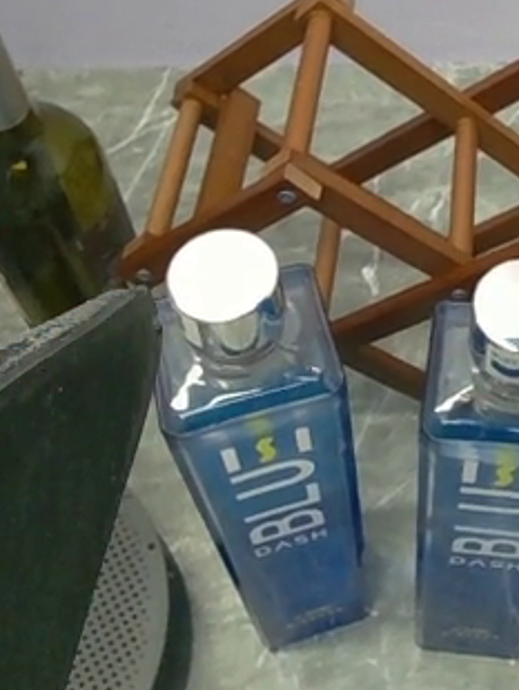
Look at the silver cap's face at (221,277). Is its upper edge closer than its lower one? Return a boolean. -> False
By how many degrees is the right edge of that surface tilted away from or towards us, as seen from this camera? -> Towards us by 10°.
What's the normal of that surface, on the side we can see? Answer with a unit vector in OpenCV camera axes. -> [-0.11, -0.46, -0.88]
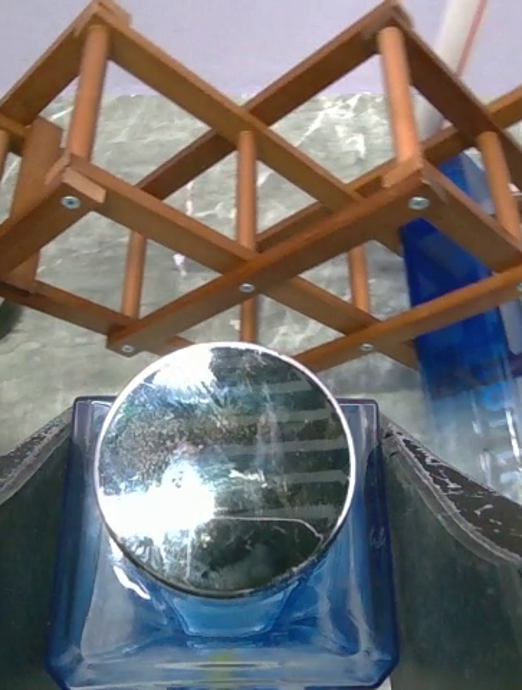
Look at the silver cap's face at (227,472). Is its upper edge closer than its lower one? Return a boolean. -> False
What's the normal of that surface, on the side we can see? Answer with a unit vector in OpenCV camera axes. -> [0.02, -0.43, -0.90]
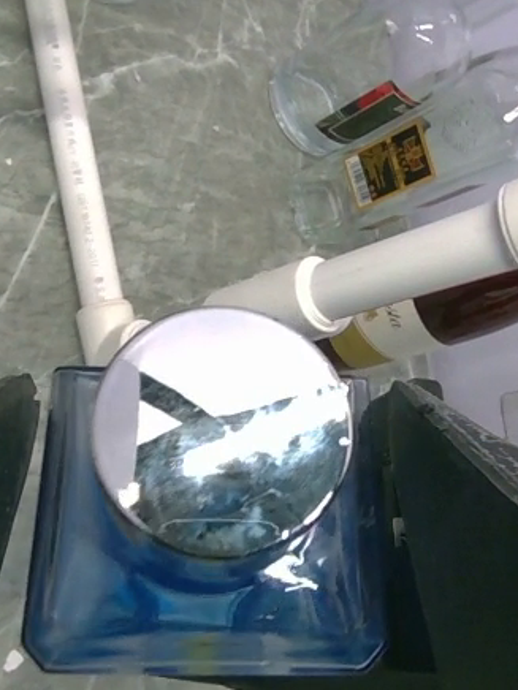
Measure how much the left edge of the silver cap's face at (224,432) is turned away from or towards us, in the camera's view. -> Towards us by 7°.
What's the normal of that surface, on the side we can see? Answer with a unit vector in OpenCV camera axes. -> [0.18, -0.14, -0.97]
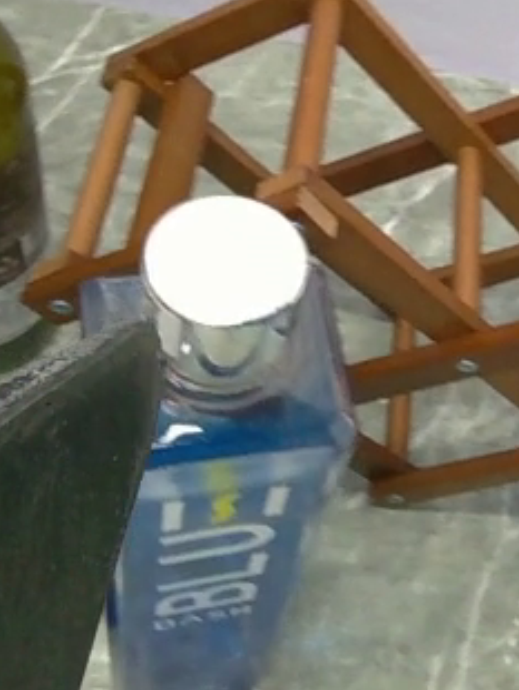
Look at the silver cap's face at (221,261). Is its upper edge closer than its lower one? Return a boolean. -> False
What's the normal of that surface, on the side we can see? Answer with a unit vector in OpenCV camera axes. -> [0.02, -0.45, -0.89]
